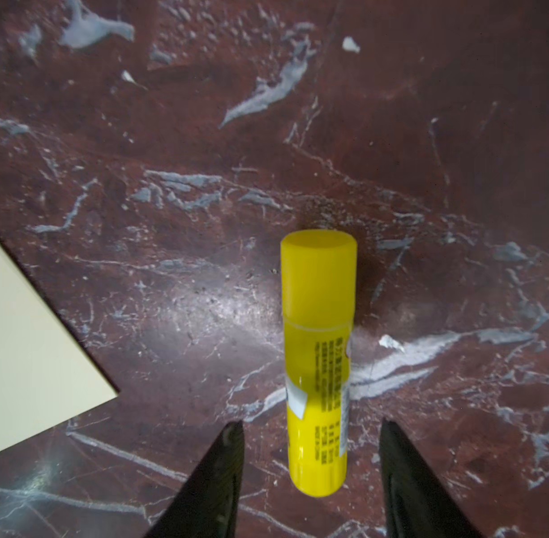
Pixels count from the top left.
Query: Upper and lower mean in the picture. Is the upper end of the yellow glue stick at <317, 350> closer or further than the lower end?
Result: Closer
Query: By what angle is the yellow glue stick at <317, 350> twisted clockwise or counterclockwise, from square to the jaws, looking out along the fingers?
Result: CCW by 1 degree
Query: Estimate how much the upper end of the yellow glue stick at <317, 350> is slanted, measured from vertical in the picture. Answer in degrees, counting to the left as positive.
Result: 0
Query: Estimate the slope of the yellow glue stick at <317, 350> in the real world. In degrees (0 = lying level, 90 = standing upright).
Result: 1 degree
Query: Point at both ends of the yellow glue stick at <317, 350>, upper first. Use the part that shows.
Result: <316, 229> and <318, 496>
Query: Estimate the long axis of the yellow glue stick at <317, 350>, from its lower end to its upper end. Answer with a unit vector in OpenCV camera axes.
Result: (-0.05, -0.94, -0.32)
